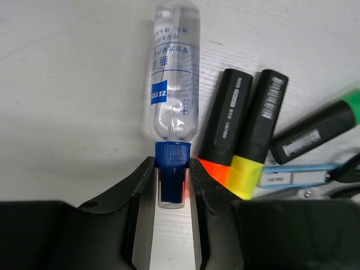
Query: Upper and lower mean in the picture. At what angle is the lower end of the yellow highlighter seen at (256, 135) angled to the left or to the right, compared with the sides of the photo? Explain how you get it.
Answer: Ends: lower (238, 197); upper (275, 70)
Result: left by 17°
